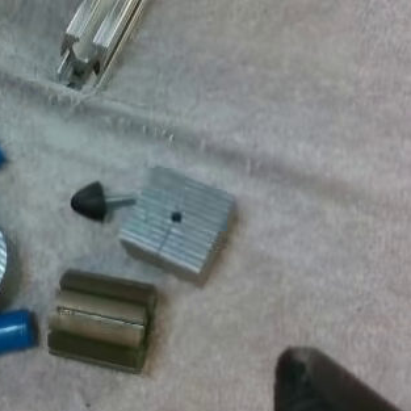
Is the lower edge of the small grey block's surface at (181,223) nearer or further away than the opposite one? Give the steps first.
Normal (right, down, forward): (0.00, -0.30, -0.95)
Result: Nearer.
